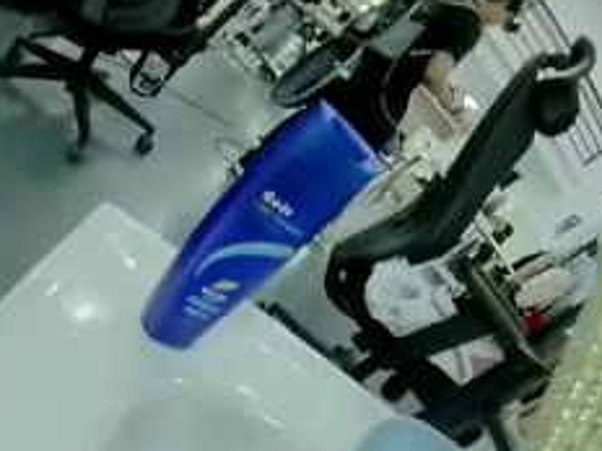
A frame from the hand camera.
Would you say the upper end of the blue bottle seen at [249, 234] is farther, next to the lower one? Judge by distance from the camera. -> no
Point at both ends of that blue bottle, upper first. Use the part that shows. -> [355, 129] and [154, 342]
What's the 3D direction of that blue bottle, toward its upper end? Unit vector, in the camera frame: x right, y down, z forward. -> x=0.70, y=-0.67, z=-0.27
